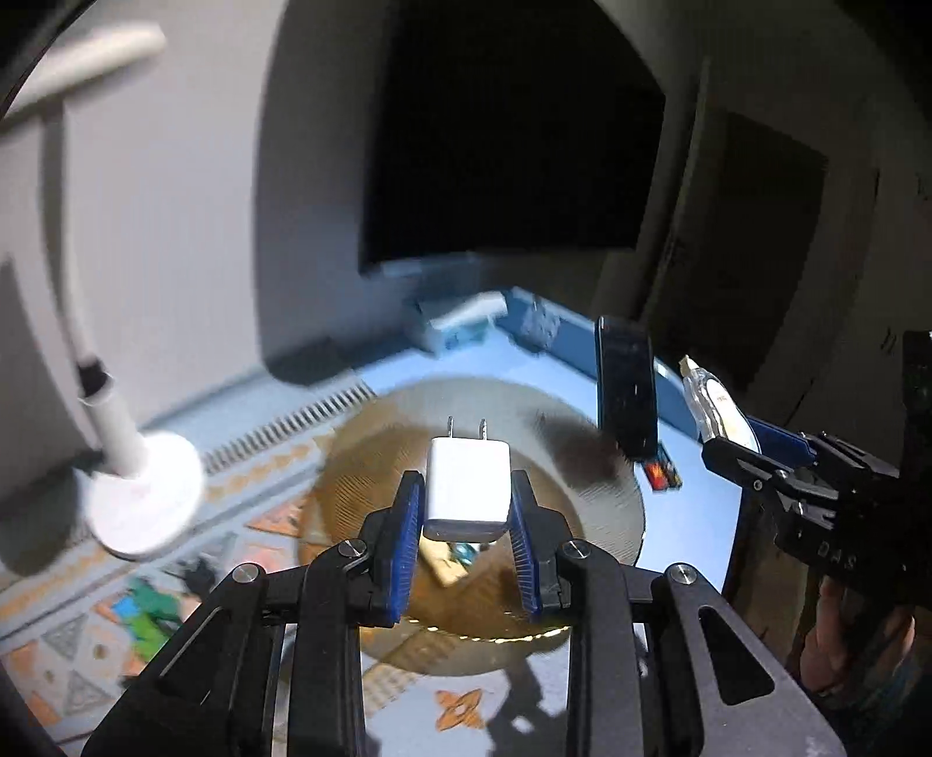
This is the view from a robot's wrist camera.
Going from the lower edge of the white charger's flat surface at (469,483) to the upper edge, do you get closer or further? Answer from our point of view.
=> further
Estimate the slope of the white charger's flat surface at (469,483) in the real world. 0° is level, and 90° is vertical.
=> 22°
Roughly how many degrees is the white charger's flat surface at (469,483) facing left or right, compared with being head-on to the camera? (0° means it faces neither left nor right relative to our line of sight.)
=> 9° right
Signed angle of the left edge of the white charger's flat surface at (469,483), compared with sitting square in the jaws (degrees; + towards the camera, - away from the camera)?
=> 6
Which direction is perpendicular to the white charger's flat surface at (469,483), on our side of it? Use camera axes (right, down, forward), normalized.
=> x=0.13, y=-0.54, z=-0.83
